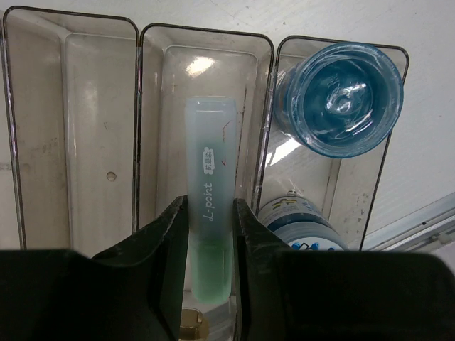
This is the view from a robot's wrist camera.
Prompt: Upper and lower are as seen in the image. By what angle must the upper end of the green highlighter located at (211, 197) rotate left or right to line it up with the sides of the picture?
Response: 0 deg

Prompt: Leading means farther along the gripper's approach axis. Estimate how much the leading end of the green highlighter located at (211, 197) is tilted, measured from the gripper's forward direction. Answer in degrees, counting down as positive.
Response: -60

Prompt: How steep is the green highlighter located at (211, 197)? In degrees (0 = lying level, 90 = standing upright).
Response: 6 deg

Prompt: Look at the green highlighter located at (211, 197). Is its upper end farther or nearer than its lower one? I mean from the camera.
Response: Nearer

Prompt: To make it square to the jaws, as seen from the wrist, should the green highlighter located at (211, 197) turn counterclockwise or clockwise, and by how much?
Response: Turn it counterclockwise by 1 deg

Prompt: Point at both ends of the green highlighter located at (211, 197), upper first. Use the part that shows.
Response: (210, 96) and (211, 303)

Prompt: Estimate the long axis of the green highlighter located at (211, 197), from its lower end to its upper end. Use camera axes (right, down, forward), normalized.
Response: [0.02, -0.94, -0.35]

